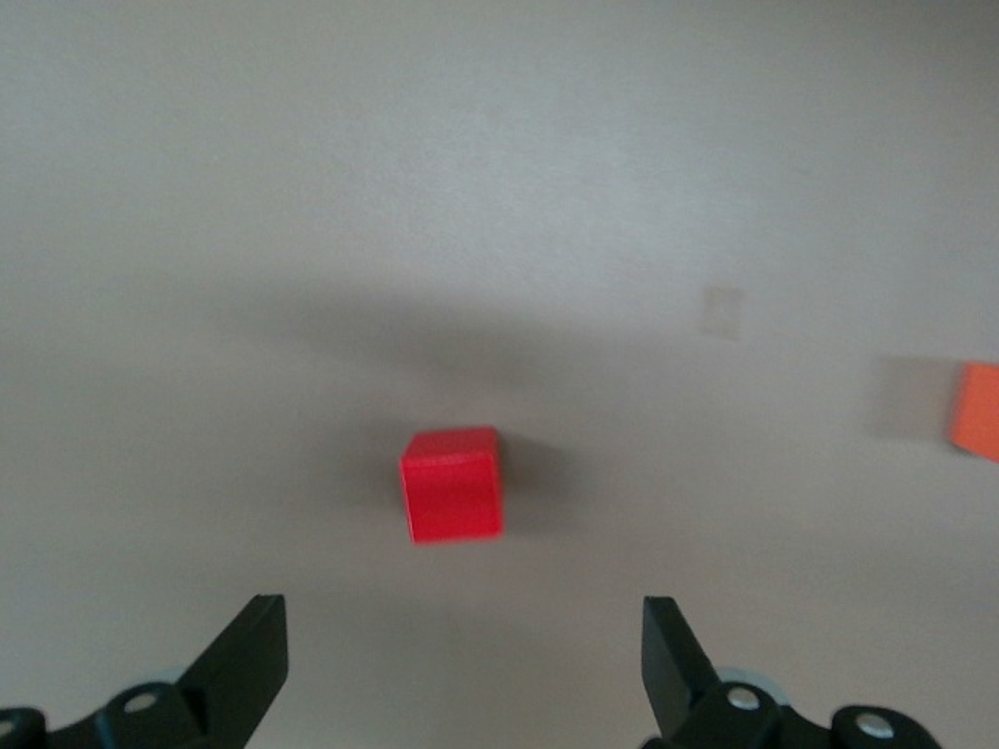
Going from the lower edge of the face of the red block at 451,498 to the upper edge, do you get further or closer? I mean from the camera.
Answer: Closer
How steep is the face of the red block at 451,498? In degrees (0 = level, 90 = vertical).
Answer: 2°
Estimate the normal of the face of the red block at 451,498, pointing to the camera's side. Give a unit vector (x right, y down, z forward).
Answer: [0.02, 0.23, -0.97]
